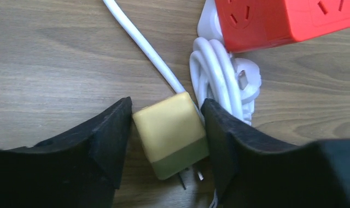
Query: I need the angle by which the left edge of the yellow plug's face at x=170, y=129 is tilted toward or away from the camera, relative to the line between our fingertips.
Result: toward by 12 degrees
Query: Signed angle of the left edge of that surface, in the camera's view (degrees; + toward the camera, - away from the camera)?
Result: 10
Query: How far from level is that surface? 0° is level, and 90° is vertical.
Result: 4 degrees
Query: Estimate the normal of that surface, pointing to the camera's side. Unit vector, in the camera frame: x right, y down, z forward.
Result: (0.19, -0.04, -0.98)
